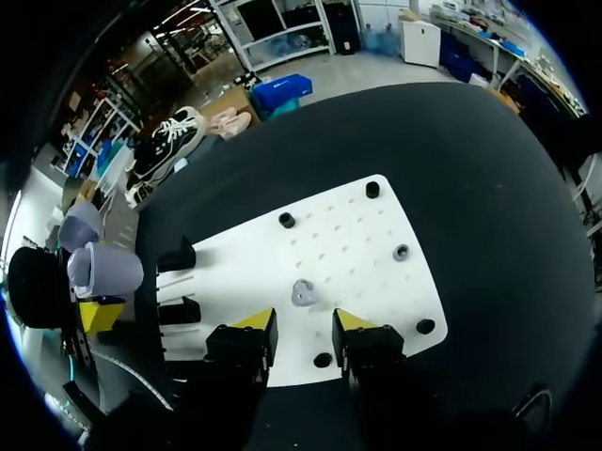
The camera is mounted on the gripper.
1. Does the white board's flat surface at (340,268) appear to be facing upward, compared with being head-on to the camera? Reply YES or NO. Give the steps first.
Normal (right, down, forward): [-0.28, -0.39, -0.88]
Result: YES
